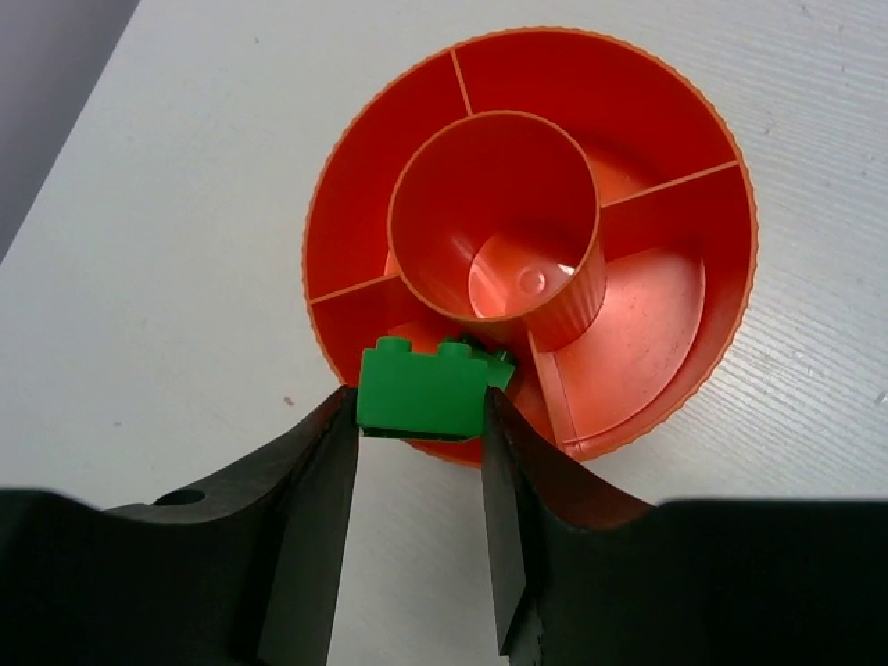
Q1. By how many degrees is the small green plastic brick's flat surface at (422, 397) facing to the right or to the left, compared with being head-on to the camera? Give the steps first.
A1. Normal (right, down, forward): x=0.15, y=-0.24, z=-0.96
Result: right by 7 deg

